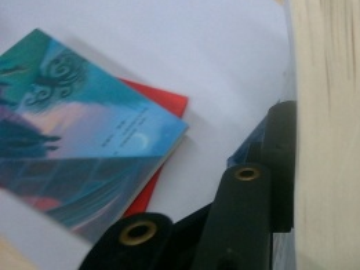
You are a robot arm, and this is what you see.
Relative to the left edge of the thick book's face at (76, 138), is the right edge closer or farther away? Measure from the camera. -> Closer.
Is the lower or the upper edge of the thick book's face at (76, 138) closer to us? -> Lower.
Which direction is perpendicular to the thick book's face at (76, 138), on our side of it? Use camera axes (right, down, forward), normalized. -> (-0.15, -0.21, -0.97)
